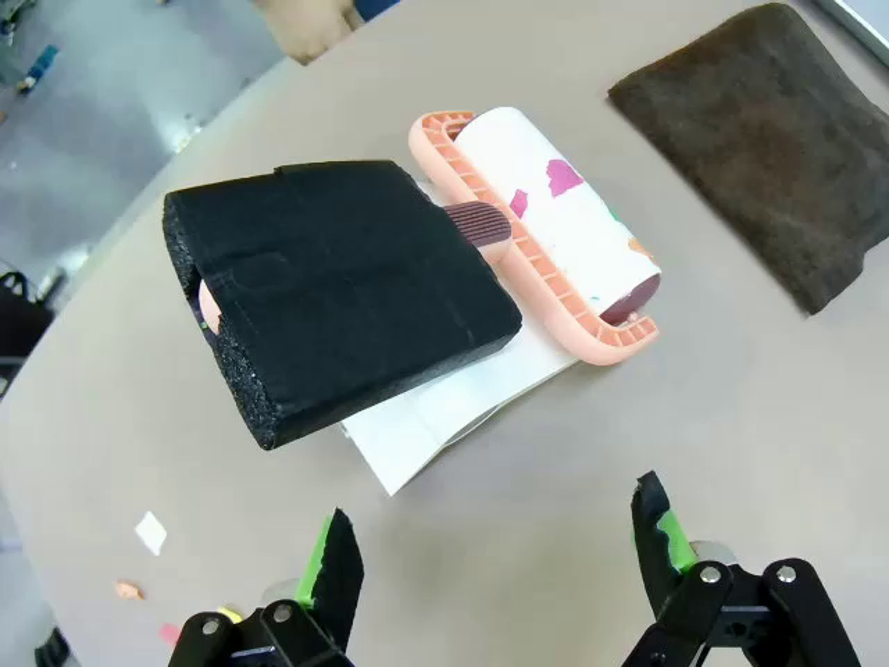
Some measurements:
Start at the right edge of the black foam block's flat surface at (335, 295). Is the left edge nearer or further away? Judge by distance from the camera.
nearer
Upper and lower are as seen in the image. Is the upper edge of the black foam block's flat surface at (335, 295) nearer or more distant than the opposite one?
more distant
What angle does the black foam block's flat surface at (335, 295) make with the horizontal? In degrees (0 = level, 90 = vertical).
42 degrees
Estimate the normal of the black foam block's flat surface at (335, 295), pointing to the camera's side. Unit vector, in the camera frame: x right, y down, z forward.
[0.42, -0.53, -0.73]
